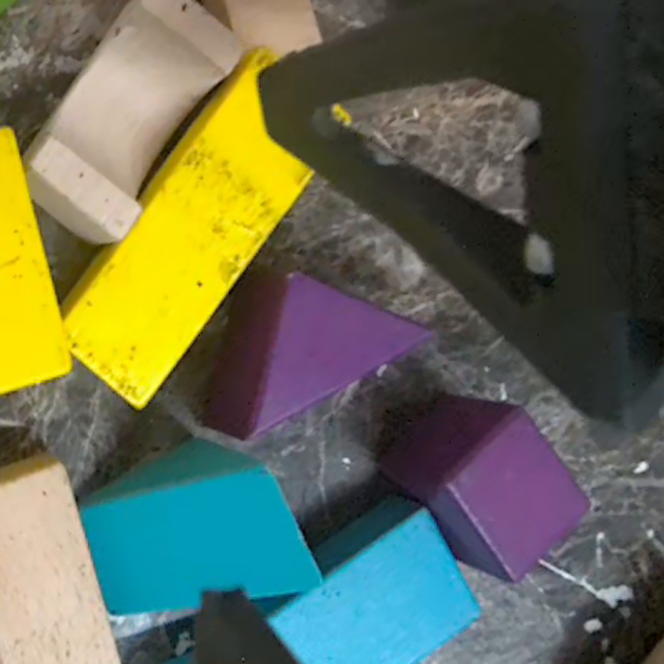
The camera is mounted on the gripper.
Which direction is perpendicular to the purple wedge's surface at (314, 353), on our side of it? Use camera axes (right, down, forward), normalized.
[0.48, 0.04, -0.88]

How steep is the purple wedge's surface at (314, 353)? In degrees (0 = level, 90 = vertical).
1°

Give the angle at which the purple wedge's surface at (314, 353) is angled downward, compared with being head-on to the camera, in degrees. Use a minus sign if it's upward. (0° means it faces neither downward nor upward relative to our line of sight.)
4

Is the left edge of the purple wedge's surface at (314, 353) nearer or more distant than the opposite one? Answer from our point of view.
nearer

